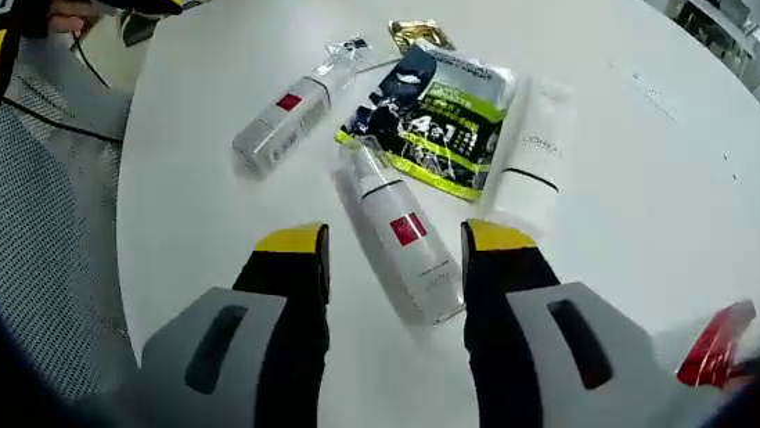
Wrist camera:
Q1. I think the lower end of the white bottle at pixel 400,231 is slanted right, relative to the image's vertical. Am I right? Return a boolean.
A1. true

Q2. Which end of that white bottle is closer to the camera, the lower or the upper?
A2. lower

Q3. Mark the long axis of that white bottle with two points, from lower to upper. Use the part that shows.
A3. 454,315 and 351,143

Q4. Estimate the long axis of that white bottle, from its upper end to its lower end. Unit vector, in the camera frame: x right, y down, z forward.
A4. x=0.43, y=0.80, z=-0.42

